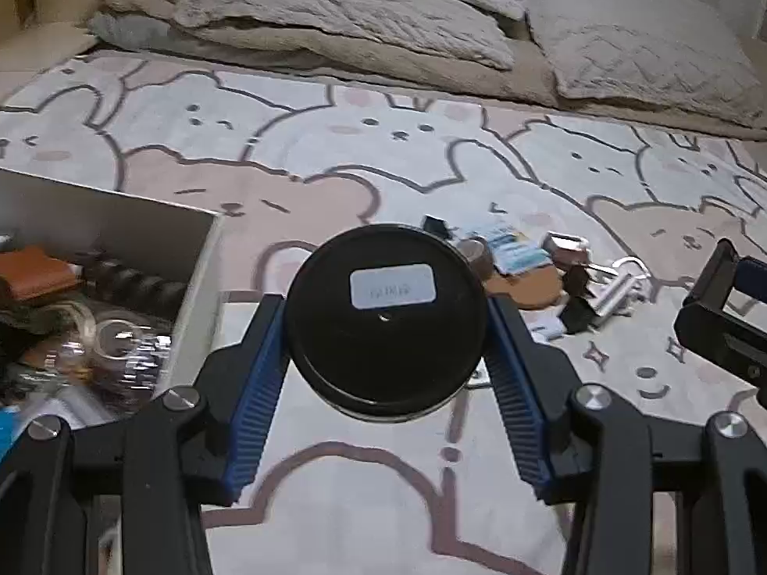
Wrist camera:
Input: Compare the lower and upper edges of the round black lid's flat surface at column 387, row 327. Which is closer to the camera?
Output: lower
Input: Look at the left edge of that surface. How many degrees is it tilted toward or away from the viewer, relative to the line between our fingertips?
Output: away by 1°
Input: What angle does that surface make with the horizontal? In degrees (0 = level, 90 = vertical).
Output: 29°
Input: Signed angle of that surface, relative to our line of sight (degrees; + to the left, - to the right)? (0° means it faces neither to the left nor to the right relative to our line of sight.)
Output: 0
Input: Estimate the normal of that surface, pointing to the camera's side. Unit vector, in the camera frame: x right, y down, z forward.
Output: (0.00, -0.32, -0.95)
